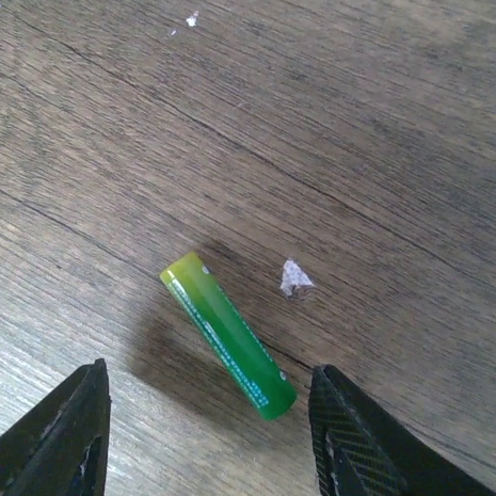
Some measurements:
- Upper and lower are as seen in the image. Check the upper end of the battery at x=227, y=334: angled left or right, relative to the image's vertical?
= Left.
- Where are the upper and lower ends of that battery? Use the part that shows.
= x=175, y=261 and x=284, y=412
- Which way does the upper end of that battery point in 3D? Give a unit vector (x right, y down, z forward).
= x=-0.59, y=-0.81, z=0.02
